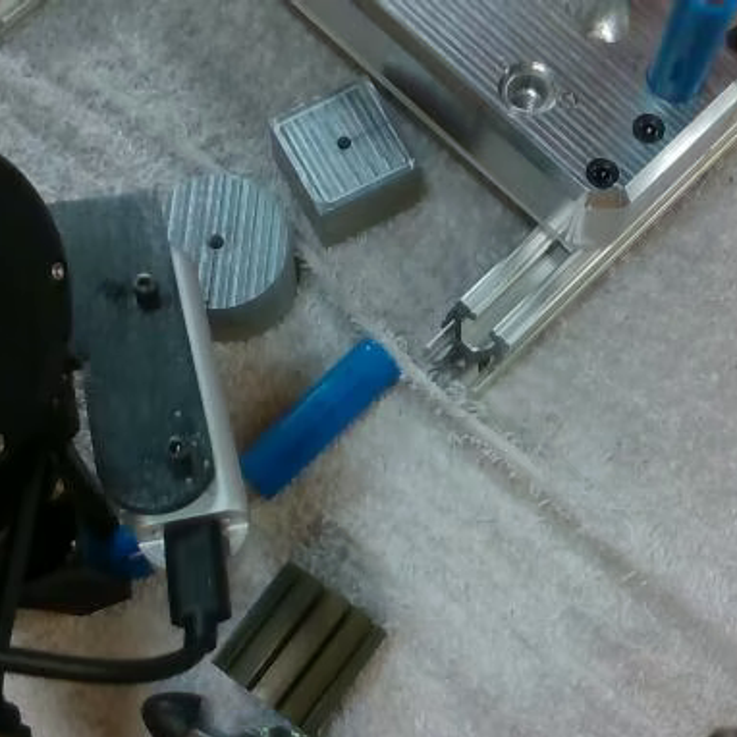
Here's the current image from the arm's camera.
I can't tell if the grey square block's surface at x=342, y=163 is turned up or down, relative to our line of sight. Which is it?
Up

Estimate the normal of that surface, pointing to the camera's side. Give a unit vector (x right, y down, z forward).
[-0.02, -0.35, -0.94]

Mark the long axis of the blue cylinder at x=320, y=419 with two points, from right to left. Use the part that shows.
x=389, y=355 and x=249, y=483

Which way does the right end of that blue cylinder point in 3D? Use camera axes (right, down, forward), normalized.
[0.72, -0.65, 0.23]

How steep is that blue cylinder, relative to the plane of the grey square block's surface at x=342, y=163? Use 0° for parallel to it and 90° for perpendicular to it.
0°

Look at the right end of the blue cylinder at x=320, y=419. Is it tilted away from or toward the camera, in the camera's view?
Away from the camera

